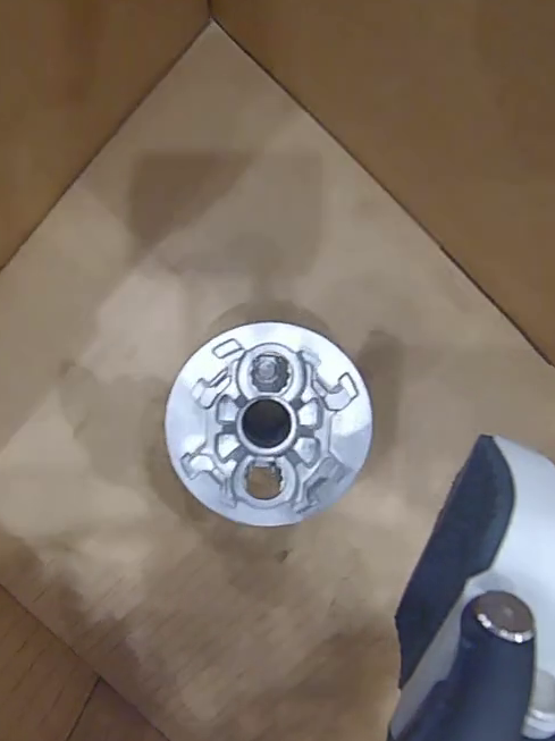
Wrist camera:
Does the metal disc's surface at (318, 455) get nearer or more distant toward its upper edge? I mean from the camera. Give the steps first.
Normal (right, down, forward): x=0.00, y=0.10, z=-1.00
Result: Nearer
